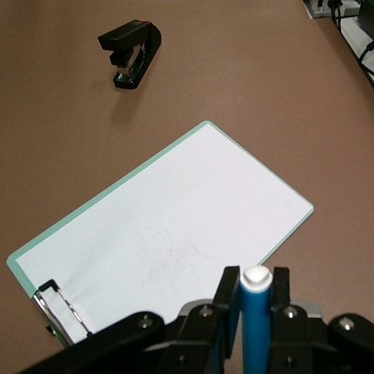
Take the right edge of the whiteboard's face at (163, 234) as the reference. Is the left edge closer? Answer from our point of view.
No.
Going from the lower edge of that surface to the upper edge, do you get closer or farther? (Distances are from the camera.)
Farther.
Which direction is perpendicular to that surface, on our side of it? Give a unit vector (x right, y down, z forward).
x=-0.17, y=-0.51, z=-0.84
